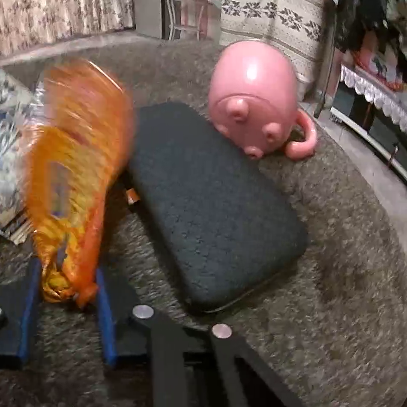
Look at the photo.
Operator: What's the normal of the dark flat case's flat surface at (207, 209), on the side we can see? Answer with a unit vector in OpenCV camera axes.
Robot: (0.16, -0.62, -0.77)
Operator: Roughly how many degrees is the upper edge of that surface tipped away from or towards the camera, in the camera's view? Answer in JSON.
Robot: {"direction": "away", "degrees": 37}
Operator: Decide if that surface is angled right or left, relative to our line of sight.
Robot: right
